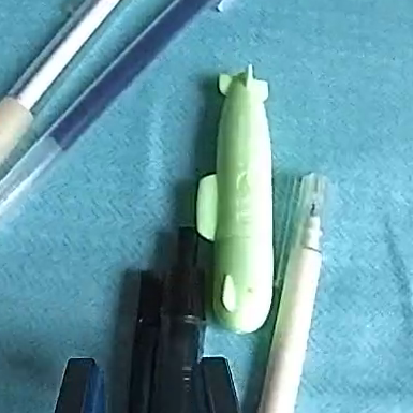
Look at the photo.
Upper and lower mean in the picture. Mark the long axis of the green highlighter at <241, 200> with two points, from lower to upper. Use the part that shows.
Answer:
<236, 332> and <243, 68>
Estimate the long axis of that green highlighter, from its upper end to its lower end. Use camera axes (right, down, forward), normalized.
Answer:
(-0.05, 0.89, -0.45)
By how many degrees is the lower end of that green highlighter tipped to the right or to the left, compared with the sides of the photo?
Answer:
1 deg left
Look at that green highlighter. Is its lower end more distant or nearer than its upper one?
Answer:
Nearer
